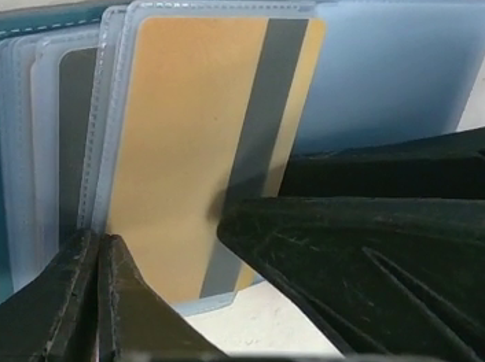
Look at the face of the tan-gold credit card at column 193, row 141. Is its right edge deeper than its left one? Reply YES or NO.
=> YES
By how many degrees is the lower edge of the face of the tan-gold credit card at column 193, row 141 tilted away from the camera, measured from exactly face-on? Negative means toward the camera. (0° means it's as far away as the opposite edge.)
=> 31
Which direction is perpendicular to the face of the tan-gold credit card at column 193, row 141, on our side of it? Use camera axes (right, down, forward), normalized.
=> x=0.52, y=0.51, z=-0.69
